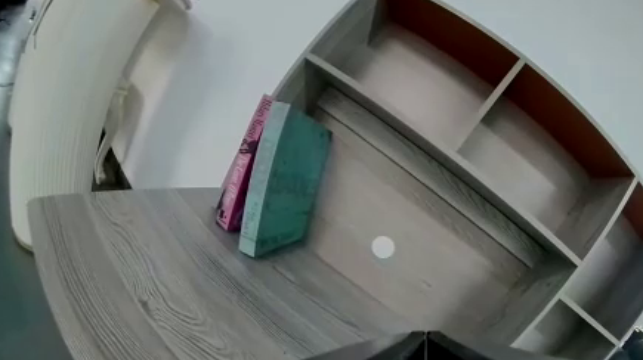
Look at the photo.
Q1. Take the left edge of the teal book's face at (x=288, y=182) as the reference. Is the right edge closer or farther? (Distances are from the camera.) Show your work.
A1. Normal (right, down, forward): [0.85, 0.29, -0.44]
Result: Farther.

